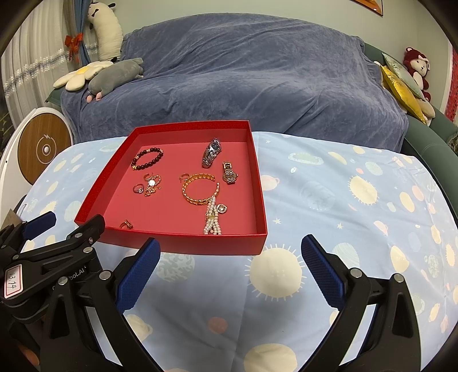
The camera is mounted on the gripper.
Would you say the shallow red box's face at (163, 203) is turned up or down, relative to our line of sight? Up.
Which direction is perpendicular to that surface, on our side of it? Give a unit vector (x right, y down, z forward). [-0.02, -0.69, -0.73]
